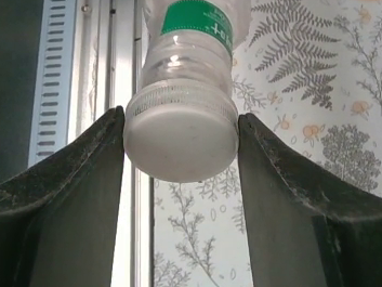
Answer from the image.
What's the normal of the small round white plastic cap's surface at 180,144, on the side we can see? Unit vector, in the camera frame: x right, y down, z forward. [0.01, 0.66, -0.75]
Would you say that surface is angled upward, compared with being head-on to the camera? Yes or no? no
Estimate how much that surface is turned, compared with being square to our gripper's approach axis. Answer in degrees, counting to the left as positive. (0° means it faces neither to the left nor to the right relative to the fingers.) 0
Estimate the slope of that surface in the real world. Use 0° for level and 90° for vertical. 53 deg
